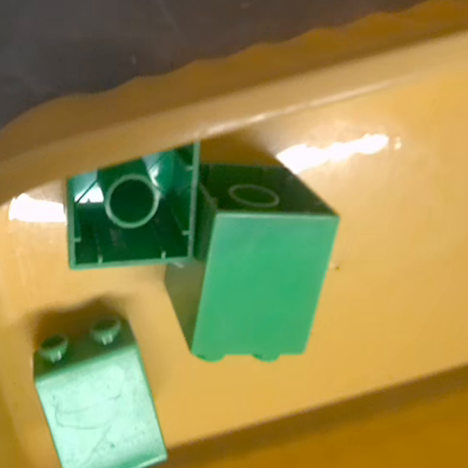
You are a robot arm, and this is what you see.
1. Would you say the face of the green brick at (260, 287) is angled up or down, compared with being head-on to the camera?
down
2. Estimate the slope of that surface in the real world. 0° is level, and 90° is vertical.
1°
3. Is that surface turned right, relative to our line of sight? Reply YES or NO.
YES
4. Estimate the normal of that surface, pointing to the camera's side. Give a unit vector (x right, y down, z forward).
x=0.31, y=0.48, z=-0.82
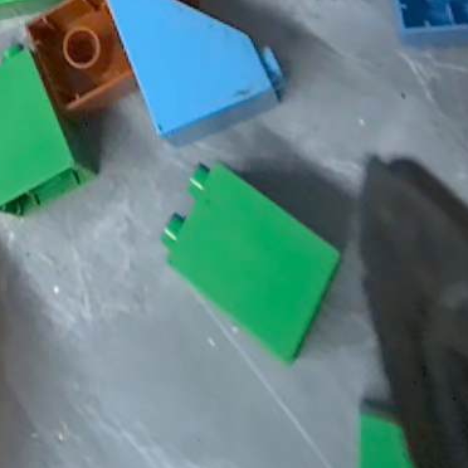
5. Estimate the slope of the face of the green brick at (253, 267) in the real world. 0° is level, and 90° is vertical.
2°
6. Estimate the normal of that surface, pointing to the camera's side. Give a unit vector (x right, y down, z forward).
x=-0.07, y=-0.07, z=-1.00
